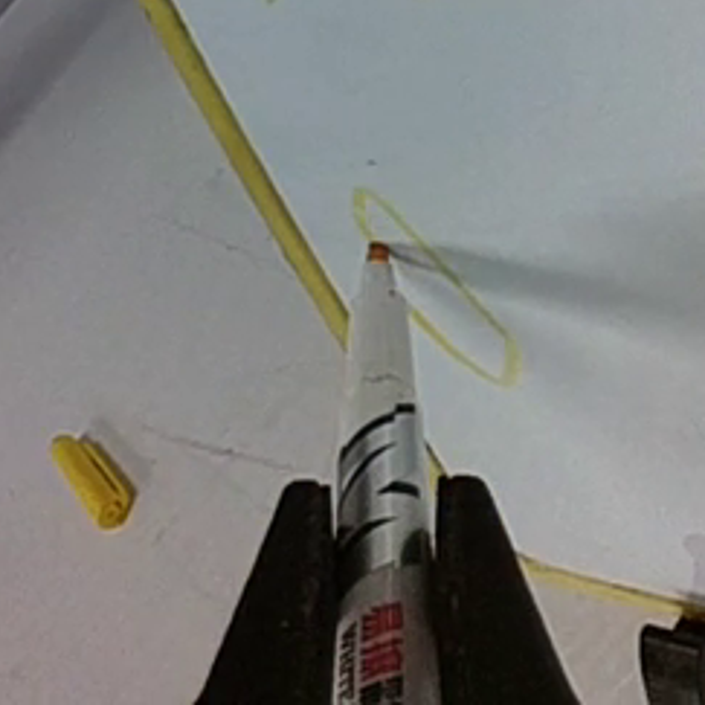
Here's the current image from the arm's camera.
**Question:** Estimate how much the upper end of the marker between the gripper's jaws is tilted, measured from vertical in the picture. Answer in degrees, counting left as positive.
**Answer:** 1

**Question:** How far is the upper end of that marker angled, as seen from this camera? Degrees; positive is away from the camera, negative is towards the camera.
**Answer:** 54

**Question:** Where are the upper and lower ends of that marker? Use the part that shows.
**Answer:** (380, 245) and (387, 704)

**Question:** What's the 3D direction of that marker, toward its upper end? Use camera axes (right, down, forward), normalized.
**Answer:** x=0.02, y=-0.54, z=0.84

